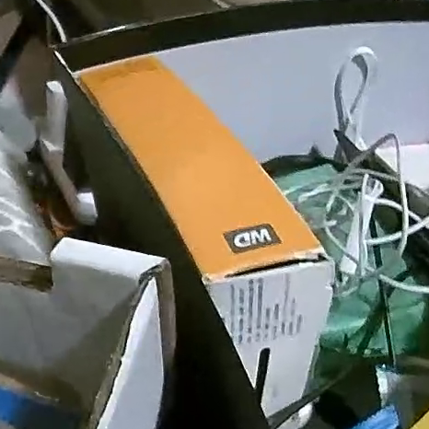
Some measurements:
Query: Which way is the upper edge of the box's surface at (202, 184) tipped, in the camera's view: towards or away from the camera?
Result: away from the camera
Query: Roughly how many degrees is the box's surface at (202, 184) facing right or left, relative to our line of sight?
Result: left by 2°
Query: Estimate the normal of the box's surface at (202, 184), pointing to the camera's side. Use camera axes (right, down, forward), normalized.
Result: [0.00, -0.79, -0.61]
